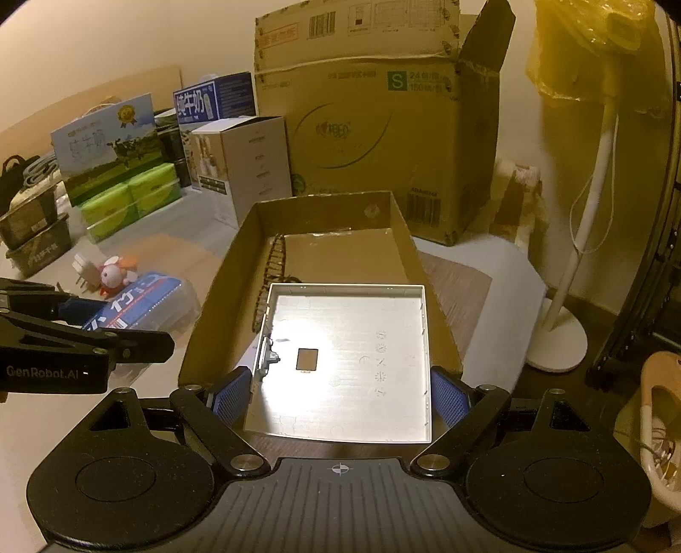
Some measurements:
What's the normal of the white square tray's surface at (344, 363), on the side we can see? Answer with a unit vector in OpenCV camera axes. [-0.07, -0.59, -0.81]
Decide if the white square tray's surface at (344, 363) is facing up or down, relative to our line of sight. up
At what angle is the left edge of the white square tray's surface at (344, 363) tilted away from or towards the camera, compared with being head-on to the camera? 4° away from the camera
